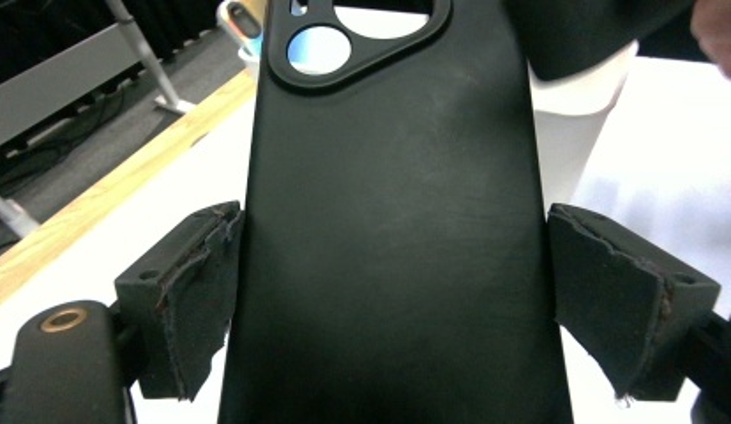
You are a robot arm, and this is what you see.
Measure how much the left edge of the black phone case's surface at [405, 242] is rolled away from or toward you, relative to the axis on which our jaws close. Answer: 2 deg toward.
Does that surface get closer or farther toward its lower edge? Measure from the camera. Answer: Closer.
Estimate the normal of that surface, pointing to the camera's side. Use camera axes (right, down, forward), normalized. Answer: (0.06, -0.28, -0.96)
